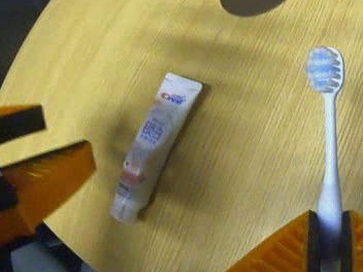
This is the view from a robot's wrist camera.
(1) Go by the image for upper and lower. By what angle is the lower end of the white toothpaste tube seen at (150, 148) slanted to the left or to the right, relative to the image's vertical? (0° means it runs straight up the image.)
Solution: 23° left.
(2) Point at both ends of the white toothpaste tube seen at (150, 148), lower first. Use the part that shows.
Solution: (122, 222) and (185, 76)
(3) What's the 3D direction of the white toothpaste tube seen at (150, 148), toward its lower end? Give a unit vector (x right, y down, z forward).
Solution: (-0.39, 0.92, -0.05)
